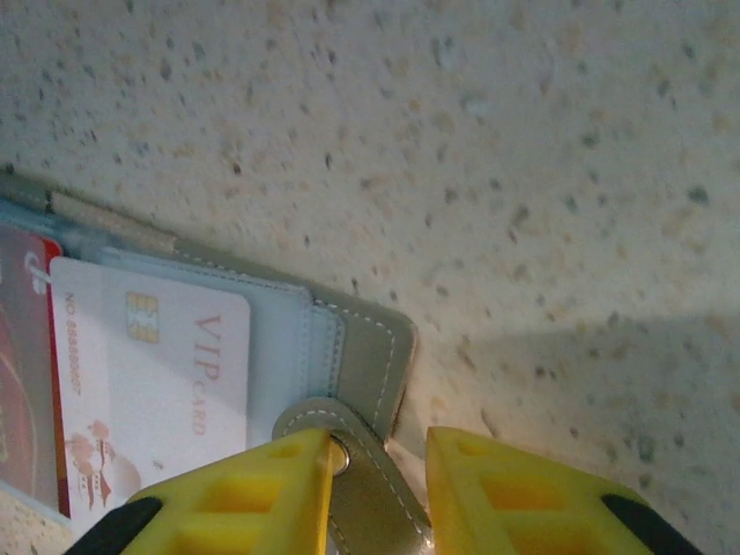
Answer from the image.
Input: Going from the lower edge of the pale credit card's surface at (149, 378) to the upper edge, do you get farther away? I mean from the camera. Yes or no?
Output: no
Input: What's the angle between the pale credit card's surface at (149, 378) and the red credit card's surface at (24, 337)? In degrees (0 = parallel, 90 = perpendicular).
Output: 5 deg
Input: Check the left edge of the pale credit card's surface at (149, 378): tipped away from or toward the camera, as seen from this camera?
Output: away
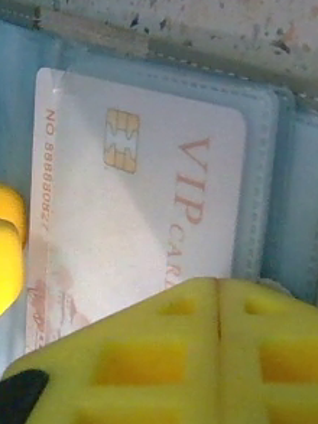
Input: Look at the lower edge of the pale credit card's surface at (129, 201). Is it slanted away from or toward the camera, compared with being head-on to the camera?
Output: away
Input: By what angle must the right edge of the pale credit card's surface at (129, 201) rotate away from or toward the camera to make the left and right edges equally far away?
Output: turn it 46 deg away from the camera
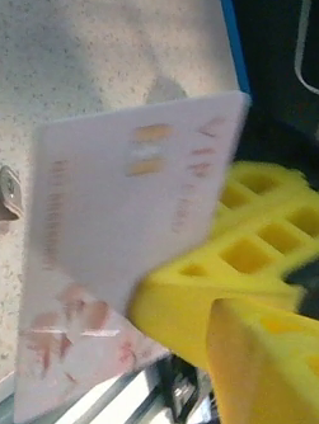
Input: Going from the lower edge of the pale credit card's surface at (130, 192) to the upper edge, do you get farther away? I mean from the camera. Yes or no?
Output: no
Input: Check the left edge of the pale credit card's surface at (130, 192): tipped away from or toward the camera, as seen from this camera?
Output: toward
